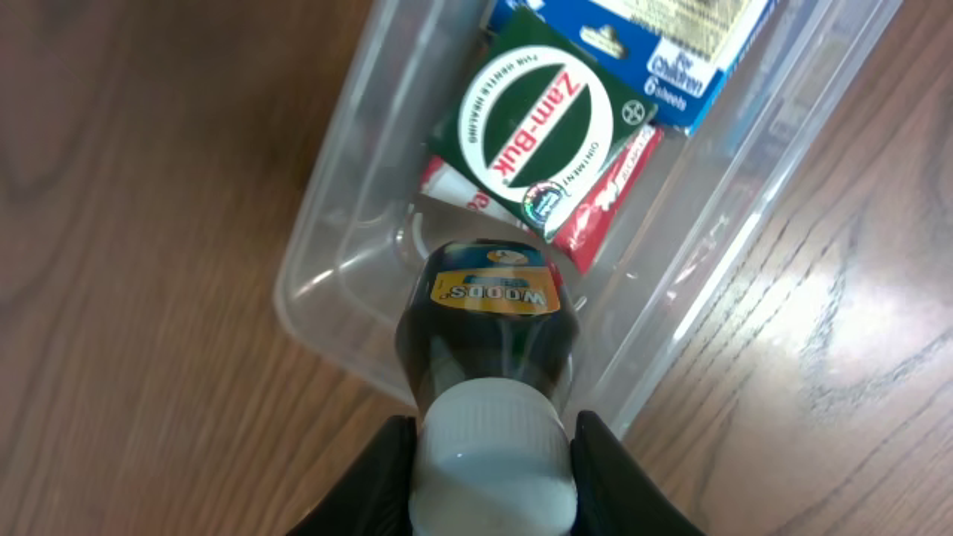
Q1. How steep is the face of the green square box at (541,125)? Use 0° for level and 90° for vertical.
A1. 3°

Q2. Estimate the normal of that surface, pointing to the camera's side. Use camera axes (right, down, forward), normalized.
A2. [-0.14, 0.15, -0.98]

